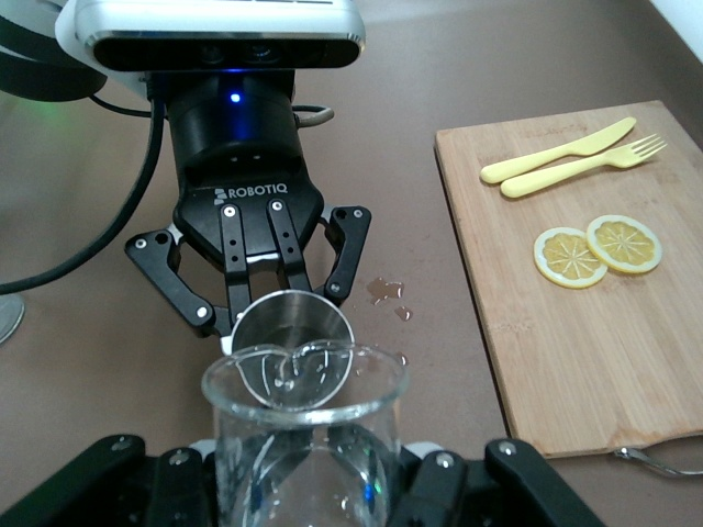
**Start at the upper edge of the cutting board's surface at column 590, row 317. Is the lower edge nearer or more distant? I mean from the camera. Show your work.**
Normal (right, down, forward): x=-0.13, y=-0.55, z=-0.82
Result: nearer

